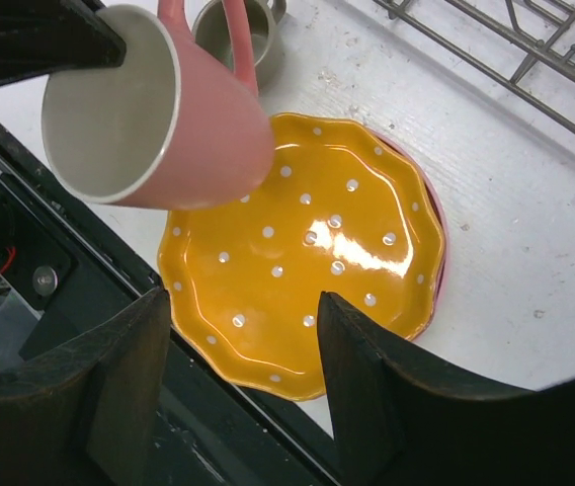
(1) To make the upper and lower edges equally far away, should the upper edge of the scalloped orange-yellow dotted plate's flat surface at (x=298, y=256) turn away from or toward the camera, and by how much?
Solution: turn it toward the camera by 4 degrees
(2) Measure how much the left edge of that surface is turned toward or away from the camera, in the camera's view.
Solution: away from the camera by 10 degrees
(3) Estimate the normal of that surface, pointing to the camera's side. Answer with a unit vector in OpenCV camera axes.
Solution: x=-0.19, y=-0.10, z=-0.98
